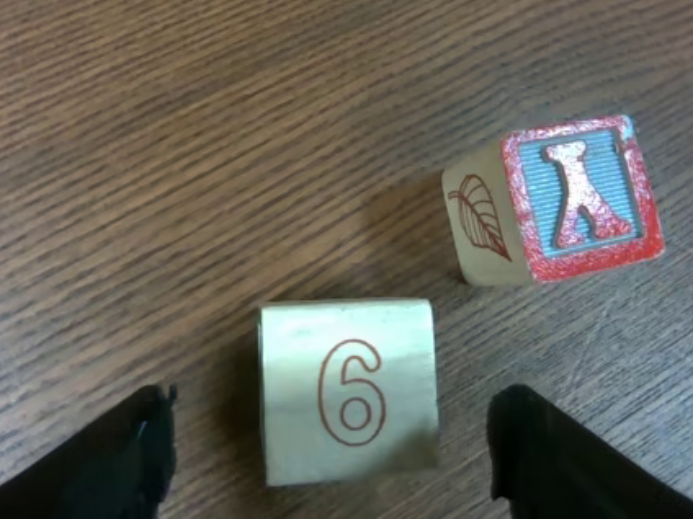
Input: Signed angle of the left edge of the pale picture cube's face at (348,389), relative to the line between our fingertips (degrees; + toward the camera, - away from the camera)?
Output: 10
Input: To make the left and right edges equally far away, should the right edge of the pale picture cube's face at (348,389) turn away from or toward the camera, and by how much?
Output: turn it toward the camera by 11°
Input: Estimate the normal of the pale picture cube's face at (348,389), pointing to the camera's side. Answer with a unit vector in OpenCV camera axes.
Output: (0.19, -0.06, -0.98)
